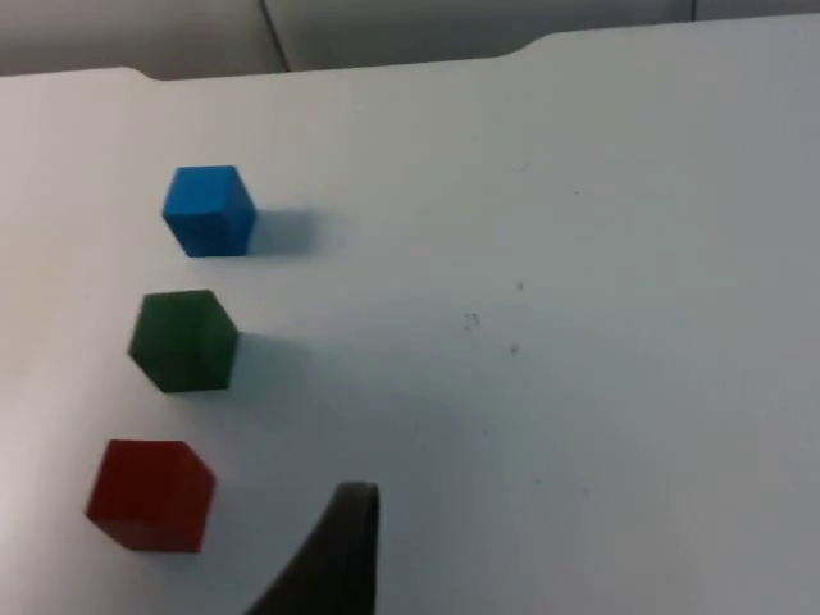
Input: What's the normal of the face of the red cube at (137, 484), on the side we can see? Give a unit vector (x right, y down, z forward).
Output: x=-0.18, y=-0.58, z=-0.80
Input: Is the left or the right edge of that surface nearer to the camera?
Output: the right edge
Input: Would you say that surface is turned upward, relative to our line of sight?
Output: yes
